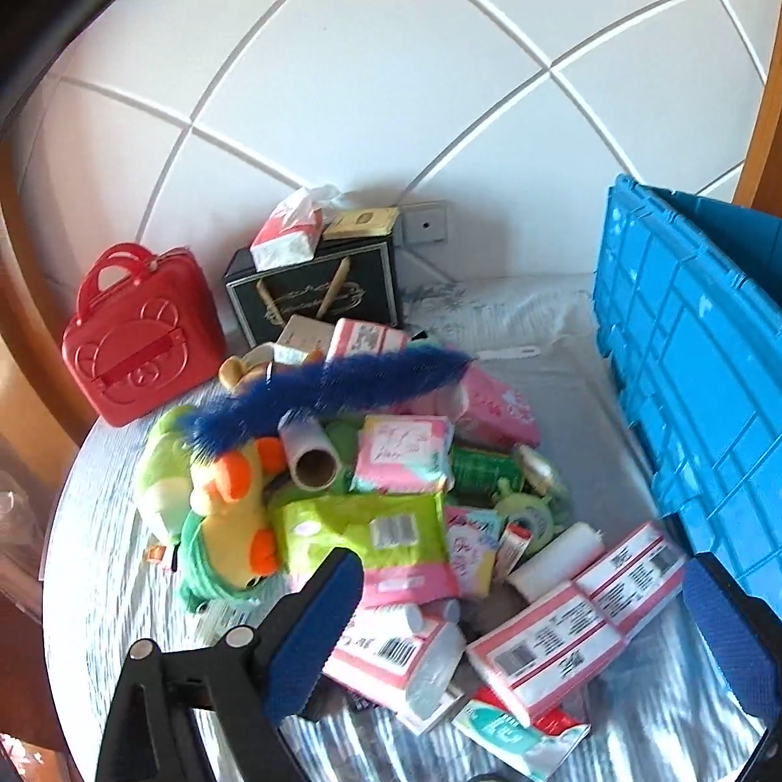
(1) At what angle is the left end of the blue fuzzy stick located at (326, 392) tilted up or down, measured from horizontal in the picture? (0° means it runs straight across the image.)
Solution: Down by 15°
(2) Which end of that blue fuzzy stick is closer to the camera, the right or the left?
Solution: Left
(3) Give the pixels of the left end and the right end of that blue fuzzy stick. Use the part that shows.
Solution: (186, 434) and (471, 358)
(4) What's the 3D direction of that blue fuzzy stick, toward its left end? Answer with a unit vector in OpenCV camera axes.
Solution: x=-0.88, y=0.22, z=-0.43
